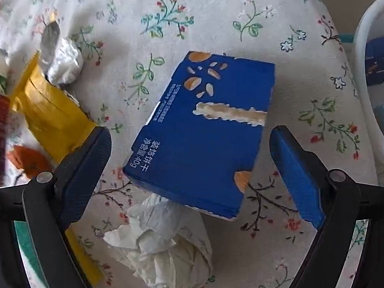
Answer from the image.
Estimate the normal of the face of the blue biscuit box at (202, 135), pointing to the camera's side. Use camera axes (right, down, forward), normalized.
x=-0.14, y=-0.40, z=-0.90

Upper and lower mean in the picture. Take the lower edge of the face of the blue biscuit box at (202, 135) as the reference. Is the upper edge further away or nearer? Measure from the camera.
Further away.

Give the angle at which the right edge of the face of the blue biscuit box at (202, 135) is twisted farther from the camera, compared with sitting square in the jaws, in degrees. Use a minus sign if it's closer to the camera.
-9

